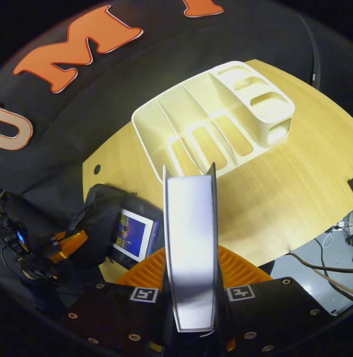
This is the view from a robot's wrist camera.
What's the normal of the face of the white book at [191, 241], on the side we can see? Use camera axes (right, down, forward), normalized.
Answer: x=-0.21, y=-0.22, z=-0.95
